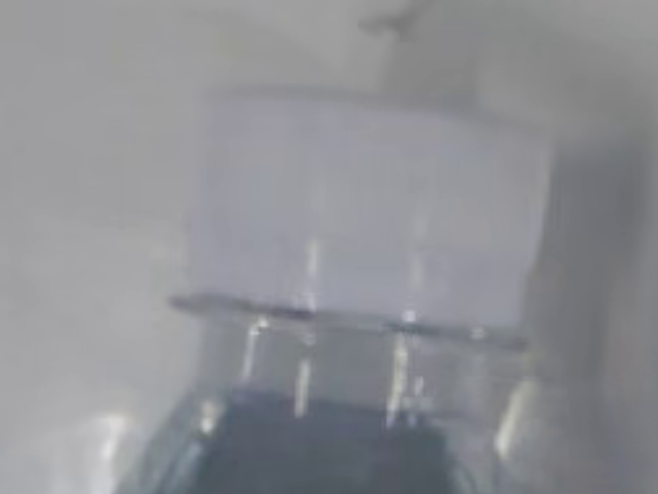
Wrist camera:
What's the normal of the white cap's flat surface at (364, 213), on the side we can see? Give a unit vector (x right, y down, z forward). x=-0.10, y=0.01, z=-1.00
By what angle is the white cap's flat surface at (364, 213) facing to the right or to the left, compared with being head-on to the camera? 4° left
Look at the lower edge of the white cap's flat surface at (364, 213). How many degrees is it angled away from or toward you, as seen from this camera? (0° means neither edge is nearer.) 1° toward
